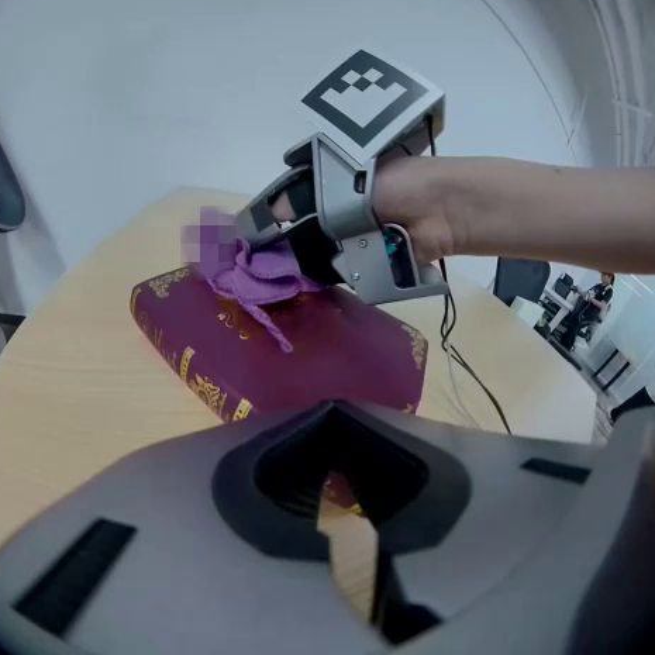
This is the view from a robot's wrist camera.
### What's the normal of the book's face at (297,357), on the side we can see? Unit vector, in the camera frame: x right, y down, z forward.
[0.23, -0.70, -0.68]

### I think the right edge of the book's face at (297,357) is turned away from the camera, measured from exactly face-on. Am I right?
yes

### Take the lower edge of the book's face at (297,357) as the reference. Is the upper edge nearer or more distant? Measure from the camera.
more distant

